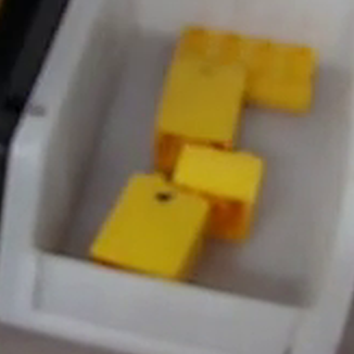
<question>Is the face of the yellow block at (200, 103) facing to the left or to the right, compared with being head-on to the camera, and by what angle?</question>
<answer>to the right by 4°</answer>
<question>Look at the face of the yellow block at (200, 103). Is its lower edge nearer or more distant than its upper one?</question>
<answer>nearer</answer>
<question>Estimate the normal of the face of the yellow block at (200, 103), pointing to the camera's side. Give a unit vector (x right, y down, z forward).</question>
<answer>(0.04, -0.59, -0.81)</answer>
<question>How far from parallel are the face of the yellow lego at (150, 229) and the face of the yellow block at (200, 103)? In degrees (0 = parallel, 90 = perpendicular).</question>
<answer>3°</answer>
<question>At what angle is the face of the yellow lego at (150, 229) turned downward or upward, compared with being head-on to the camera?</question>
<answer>upward by 30°</answer>
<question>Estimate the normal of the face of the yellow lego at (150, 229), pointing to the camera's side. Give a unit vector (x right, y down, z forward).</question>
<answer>(0.02, -0.54, -0.84)</answer>
